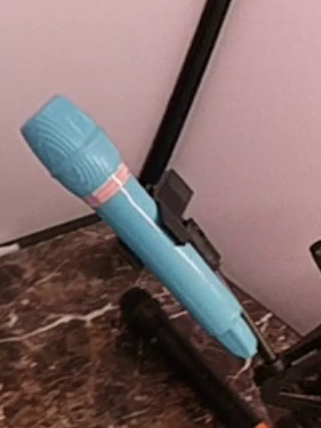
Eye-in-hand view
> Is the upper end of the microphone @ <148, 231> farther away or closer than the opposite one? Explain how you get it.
Ends: upper <38, 111>; lower <253, 354>
Axis, lower to upper (right, down, forward): x=-0.62, y=-0.71, z=-0.33
Result: Closer.
